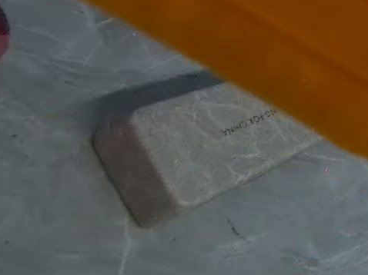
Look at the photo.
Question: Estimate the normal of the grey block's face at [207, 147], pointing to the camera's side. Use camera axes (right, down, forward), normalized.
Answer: (0.52, -0.39, -0.76)

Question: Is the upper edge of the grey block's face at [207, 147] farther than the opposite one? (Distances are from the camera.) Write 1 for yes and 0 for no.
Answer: 1

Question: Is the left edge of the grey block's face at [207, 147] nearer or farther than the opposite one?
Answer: nearer

